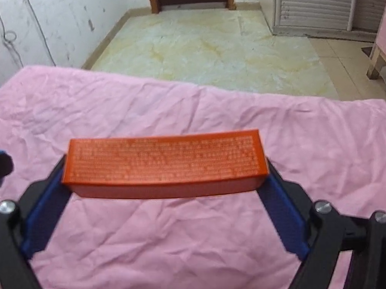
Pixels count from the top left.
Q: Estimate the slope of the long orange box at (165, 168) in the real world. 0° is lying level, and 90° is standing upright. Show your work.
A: Ends: right (267, 157); left (62, 170)
Axis, left to right (right, down, forward): x=0.99, y=-0.08, z=0.09
Up: x=-0.08, y=-0.59, z=-0.81
Result: 6°.
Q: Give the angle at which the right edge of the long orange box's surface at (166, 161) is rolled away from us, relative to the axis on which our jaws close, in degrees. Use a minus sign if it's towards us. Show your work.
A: Normal (right, down, forward): x=0.05, y=-0.43, z=-0.90
Line between the fingertips: x=0.99, y=-0.01, z=0.12
Result: -3
